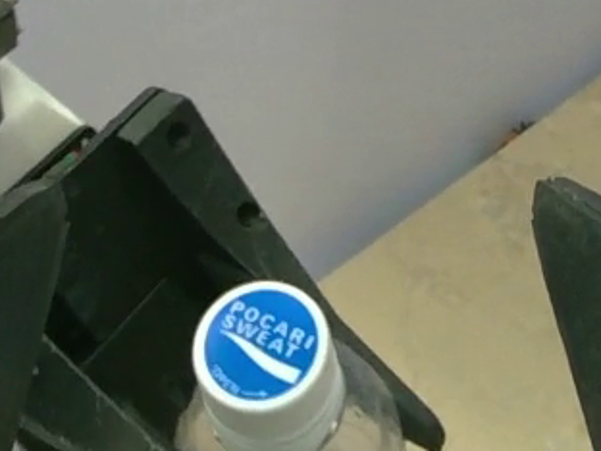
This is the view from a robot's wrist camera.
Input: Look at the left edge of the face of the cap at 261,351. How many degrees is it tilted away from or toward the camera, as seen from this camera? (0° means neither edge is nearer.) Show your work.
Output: Normal (right, down, forward): (-0.14, -0.50, -0.85)
Result: away from the camera by 11°
